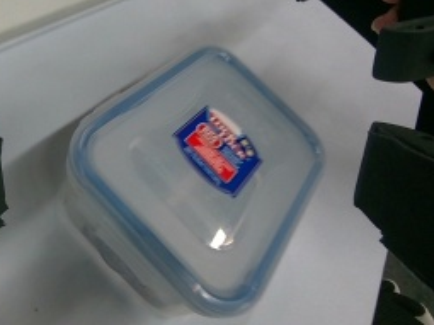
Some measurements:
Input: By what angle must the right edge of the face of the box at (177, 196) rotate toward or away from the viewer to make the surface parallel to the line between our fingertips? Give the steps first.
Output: Normal (right, down, forward): x=0.53, y=-0.45, z=-0.72
Line between the fingertips: x=0.98, y=-0.01, z=0.19
Result: Turn it 23° toward the viewer
